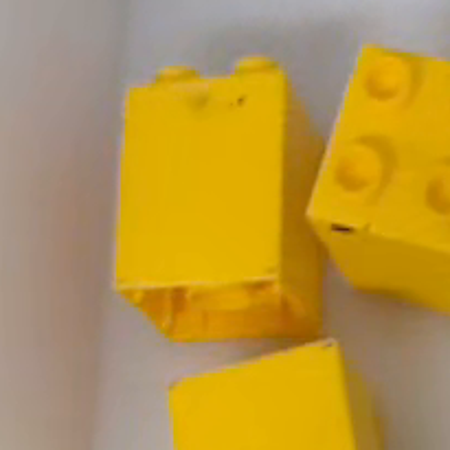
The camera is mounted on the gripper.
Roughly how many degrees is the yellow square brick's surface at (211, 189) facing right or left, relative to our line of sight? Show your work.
Normal (right, down, forward): [-0.31, -0.36, -0.88]
Result: 20 degrees left
